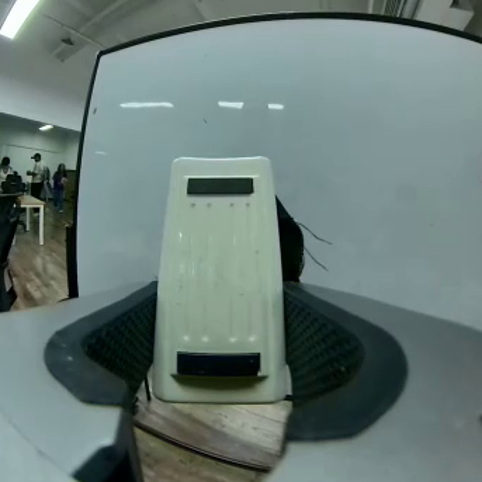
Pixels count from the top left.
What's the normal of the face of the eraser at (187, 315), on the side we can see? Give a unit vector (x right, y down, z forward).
(0.07, -0.18, -0.98)

